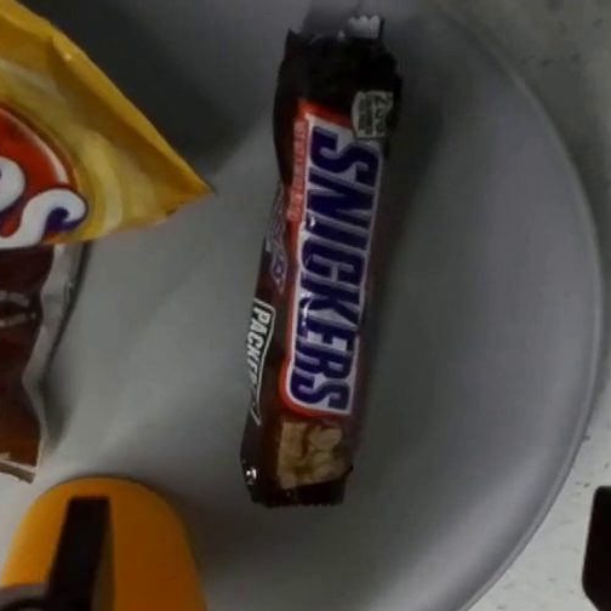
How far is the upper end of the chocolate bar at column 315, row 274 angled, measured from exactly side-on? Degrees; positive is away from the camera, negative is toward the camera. -22
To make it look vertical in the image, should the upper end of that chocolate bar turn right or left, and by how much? turn it left by 5 degrees
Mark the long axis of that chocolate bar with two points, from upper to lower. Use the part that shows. column 339, row 15 and column 294, row 508
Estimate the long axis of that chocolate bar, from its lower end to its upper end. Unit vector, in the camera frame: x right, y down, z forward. (0.07, -0.92, -0.37)
